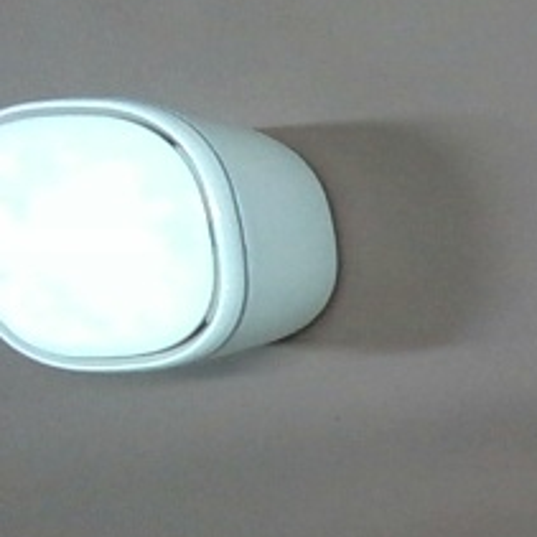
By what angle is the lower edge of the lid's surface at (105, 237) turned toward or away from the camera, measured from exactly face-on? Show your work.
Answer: Normal (right, down, forward): [-0.47, 0.06, -0.88]
Result: 3 degrees away
